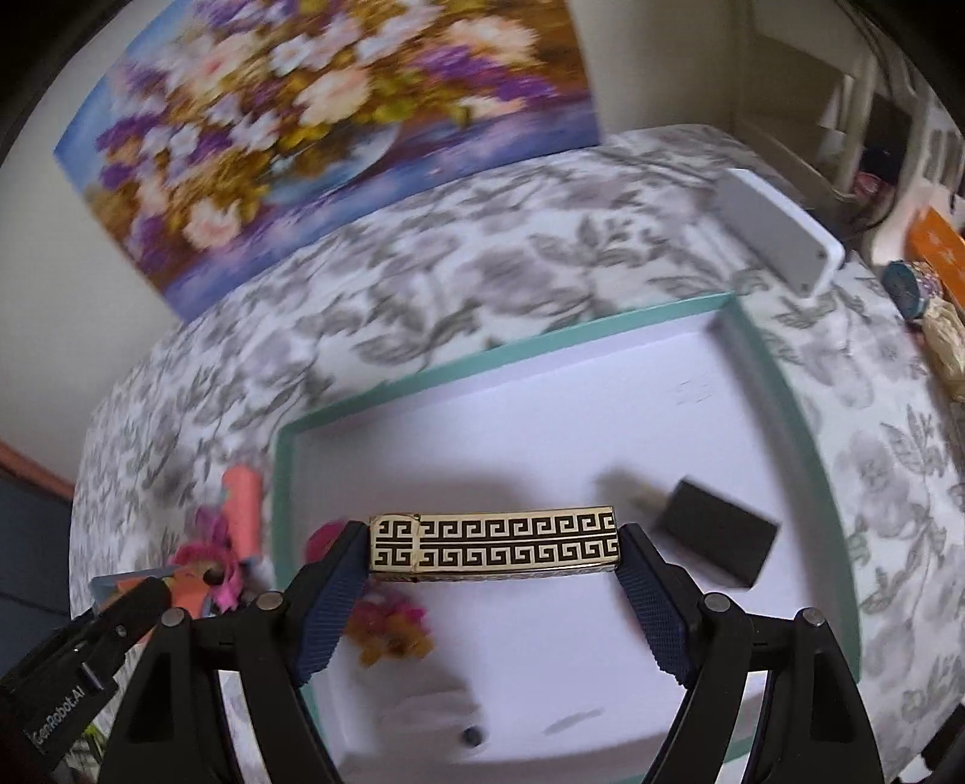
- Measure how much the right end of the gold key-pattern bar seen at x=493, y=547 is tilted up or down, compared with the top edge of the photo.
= 3° up
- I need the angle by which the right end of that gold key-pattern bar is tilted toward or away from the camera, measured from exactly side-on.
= 0°
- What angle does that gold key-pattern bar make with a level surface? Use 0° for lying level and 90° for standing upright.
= 14°
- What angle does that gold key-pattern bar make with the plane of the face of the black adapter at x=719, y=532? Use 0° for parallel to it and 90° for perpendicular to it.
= 19°
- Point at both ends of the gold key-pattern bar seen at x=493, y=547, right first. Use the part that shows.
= x=619, y=535 and x=367, y=549
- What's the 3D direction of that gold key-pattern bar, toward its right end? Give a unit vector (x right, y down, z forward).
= x=1.00, y=-0.05, z=0.00
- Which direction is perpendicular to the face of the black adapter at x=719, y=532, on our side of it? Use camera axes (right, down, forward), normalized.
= x=-0.35, y=-0.47, z=-0.81
